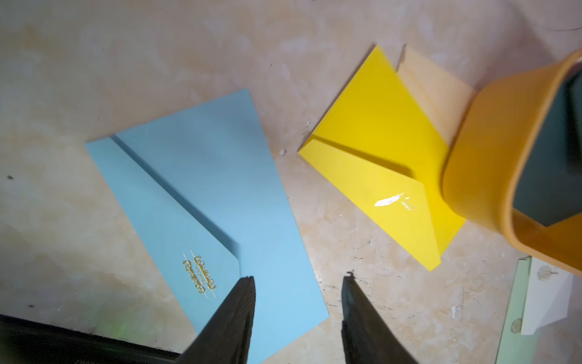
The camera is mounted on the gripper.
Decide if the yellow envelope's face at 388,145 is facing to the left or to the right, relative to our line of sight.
right
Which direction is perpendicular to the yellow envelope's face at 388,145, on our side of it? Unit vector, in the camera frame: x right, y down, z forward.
[0.30, 0.20, -0.93]
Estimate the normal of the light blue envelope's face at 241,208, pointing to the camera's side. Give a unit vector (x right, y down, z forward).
[0.28, 0.21, -0.94]
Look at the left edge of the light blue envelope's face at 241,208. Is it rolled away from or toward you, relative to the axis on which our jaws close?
toward
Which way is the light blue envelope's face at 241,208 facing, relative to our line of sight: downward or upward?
down
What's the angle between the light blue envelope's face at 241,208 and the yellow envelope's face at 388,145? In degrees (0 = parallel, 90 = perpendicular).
1 deg
